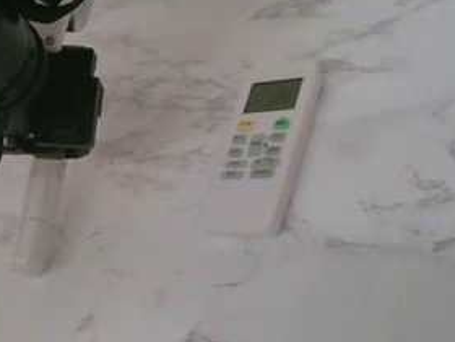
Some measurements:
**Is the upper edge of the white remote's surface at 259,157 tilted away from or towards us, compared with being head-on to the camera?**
away

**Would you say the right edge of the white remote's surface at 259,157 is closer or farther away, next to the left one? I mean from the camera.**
closer

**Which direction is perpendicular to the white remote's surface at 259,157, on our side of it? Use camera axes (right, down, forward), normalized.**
(-0.44, -0.56, -0.70)

